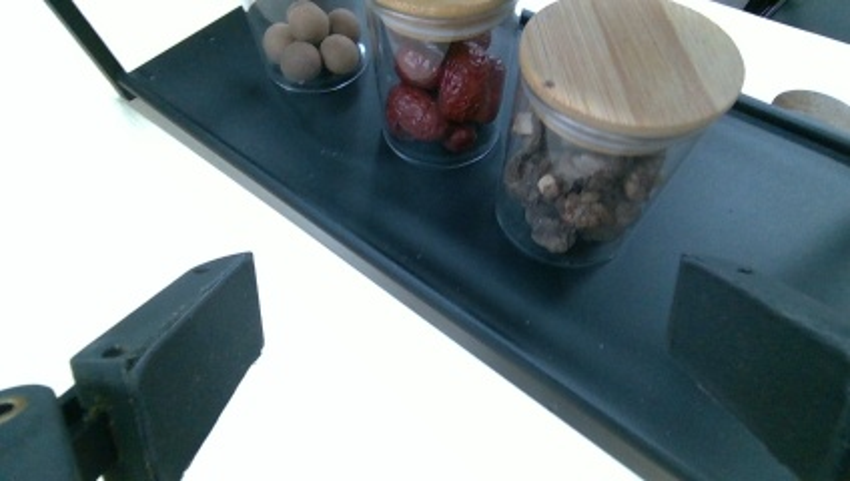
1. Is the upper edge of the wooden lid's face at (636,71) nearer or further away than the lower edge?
Further away.
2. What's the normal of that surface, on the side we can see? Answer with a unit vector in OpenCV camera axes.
[-0.03, -0.51, -0.86]
